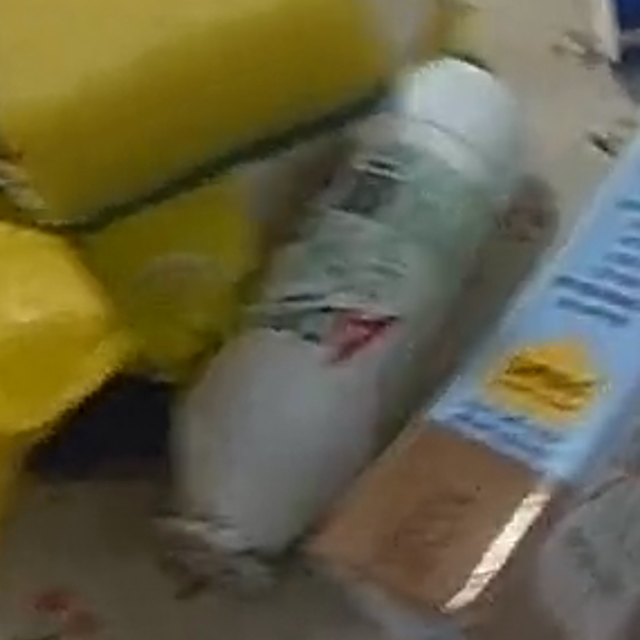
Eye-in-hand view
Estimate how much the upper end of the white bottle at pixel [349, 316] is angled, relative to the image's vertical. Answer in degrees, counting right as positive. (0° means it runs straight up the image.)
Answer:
32
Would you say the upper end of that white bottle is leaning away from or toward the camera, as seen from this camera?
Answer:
away from the camera
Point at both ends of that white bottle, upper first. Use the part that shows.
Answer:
[500, 77] and [198, 555]
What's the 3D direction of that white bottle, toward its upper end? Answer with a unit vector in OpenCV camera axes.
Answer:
(0.51, -0.79, 0.34)
